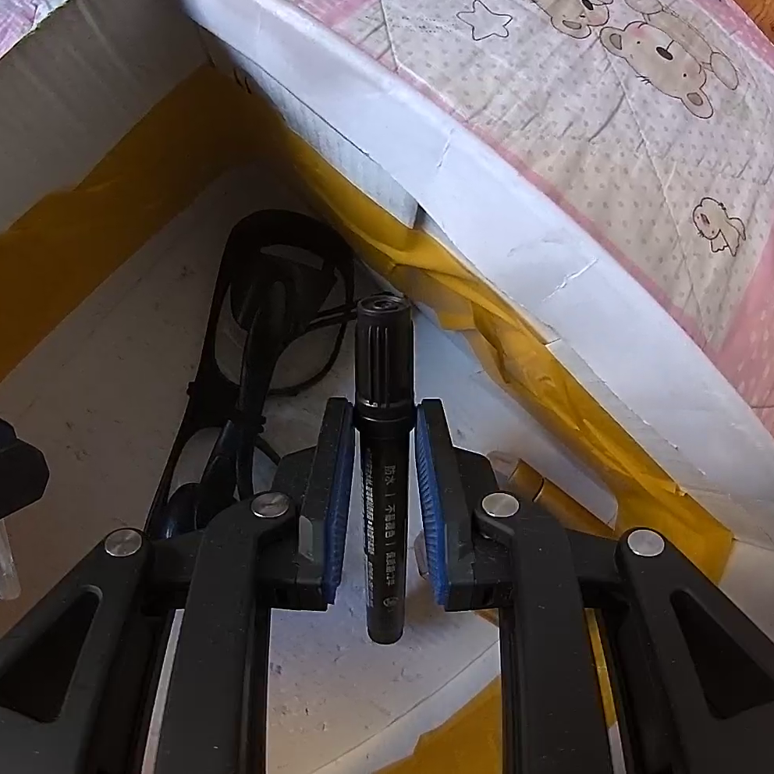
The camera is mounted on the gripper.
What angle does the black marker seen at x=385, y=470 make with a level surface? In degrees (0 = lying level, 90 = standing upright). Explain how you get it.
Ends: upper x=383, y=294; lower x=386, y=644
Axis, lower to upper (right, down, forward): [-0.01, -0.92, -0.39]
Up: [0.02, -0.04, -1.00]
Result: 25°
